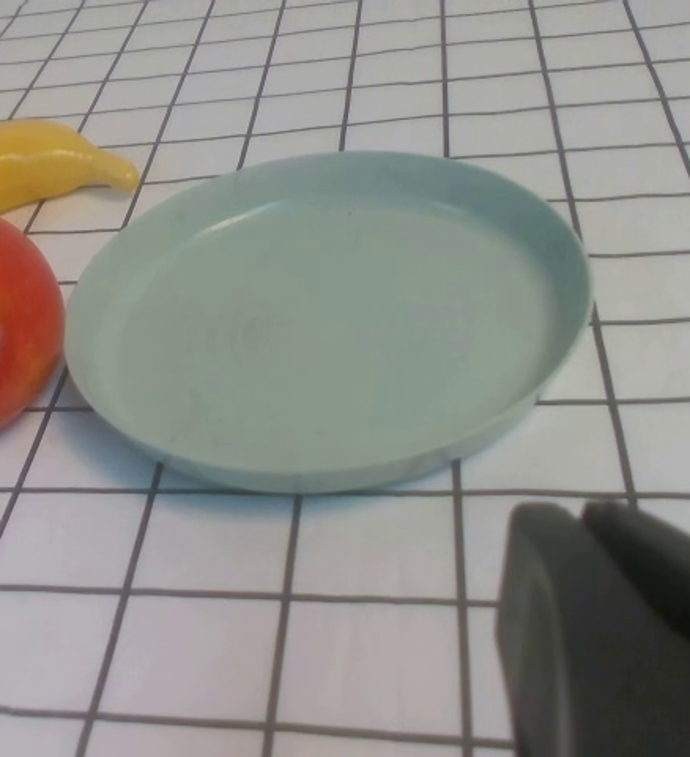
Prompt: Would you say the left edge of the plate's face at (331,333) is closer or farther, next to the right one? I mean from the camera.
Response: farther

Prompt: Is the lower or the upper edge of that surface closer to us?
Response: lower

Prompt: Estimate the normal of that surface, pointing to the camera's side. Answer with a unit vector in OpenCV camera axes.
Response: (-0.09, -0.73, -0.68)

